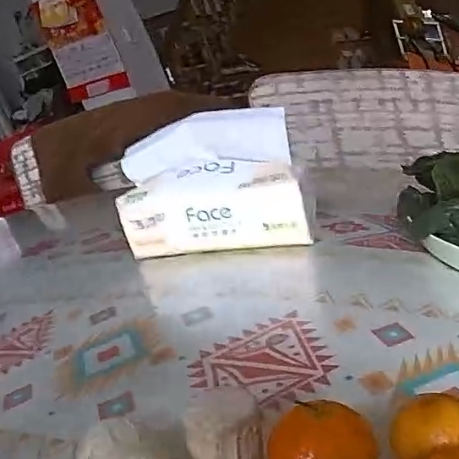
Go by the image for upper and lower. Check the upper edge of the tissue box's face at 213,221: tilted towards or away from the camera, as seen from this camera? towards
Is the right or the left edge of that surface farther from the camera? left
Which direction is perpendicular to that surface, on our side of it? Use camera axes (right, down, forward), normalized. [-0.21, 0.31, -0.93]
